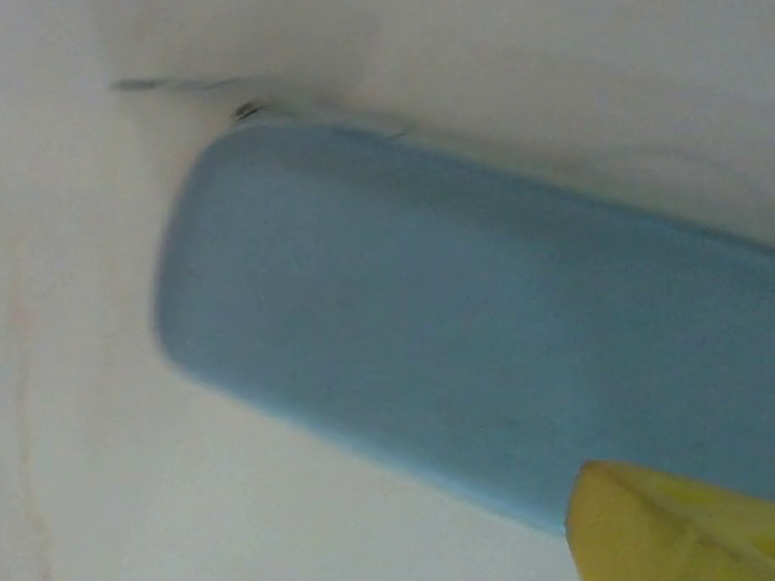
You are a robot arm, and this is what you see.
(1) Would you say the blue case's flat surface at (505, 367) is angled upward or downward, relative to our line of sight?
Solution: down
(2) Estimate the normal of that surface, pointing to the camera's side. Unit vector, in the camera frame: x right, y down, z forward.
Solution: [-0.12, 0.10, -0.99]
